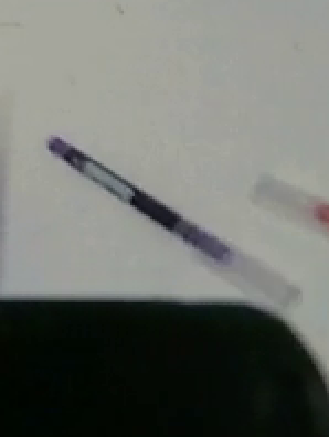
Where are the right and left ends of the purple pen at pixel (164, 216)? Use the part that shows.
(293, 303) and (49, 140)
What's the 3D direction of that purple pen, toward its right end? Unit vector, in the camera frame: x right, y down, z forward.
(0.75, 0.53, -0.41)
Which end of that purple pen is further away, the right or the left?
the left end
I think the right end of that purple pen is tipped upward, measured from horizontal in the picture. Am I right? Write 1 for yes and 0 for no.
0
